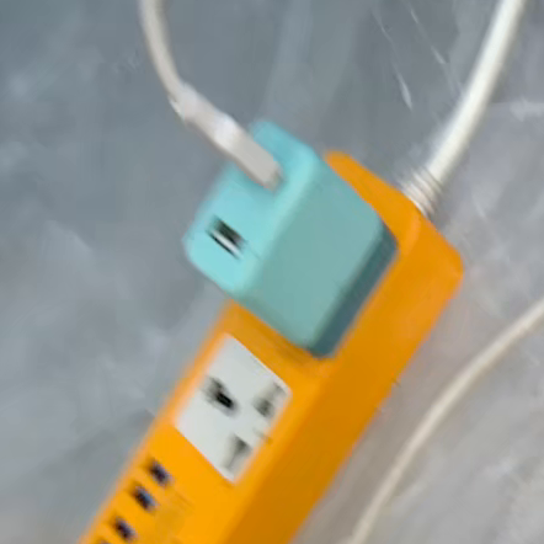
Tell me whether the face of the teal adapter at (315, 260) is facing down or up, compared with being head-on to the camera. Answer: down
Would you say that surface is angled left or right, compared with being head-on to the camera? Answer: right
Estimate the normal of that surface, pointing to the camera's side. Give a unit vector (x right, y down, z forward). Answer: [0.57, 0.39, -0.73]
